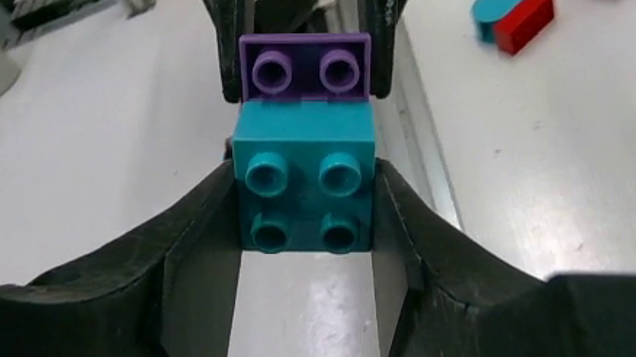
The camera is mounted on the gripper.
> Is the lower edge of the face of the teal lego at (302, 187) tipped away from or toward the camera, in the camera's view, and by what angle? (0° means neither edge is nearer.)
33° away
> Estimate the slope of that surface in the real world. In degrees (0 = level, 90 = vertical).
68°
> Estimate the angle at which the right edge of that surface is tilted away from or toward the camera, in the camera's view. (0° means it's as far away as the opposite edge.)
4° toward
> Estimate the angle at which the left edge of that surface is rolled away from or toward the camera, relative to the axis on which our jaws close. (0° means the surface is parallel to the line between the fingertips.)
1° away
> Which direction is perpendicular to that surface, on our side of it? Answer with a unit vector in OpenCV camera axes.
[-0.04, 0.53, -0.85]
